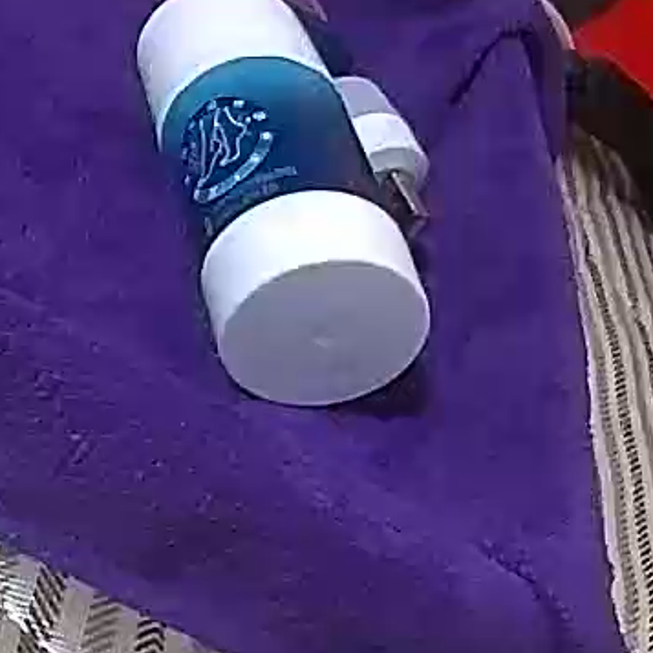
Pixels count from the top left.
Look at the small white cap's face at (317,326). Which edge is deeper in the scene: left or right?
right
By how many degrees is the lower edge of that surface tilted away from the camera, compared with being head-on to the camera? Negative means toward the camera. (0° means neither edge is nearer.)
47
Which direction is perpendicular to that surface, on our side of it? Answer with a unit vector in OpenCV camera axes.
[0.23, 0.71, -0.66]
